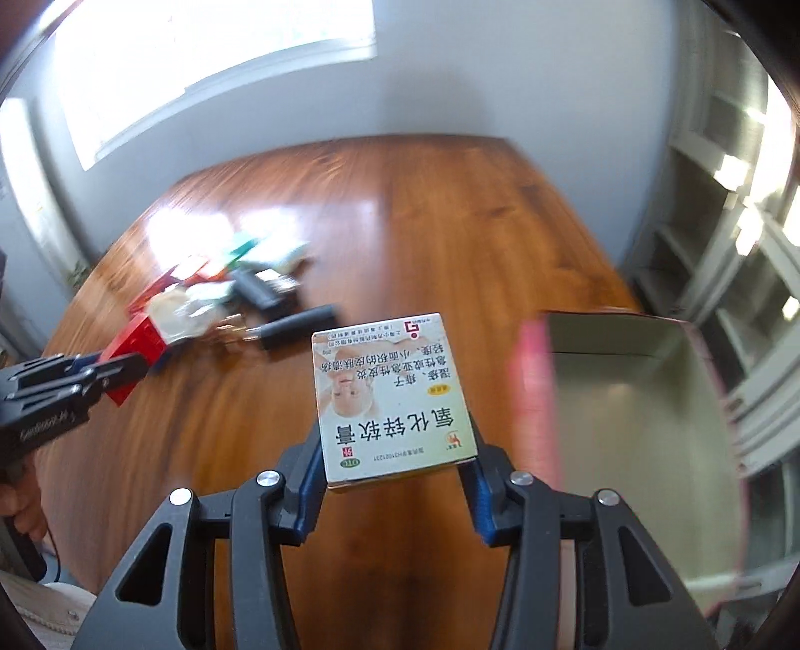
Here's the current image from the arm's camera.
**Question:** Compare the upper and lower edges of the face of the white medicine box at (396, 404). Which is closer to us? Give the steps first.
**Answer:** Normal (right, down, forward): (0.02, -0.51, -0.86)
Result: lower

